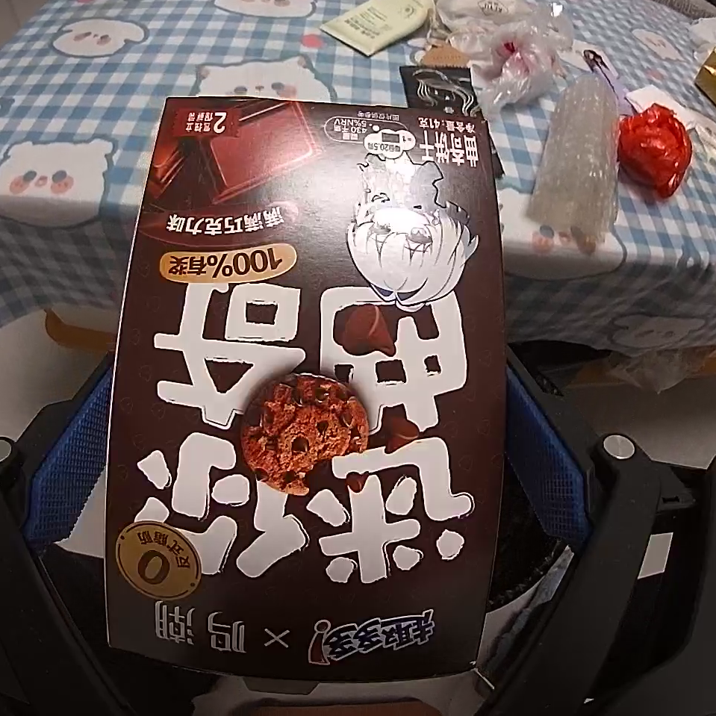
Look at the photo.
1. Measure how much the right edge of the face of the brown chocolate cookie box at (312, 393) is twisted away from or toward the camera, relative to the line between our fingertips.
0 degrees
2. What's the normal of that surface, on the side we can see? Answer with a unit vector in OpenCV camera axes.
[0.13, -0.16, -0.98]
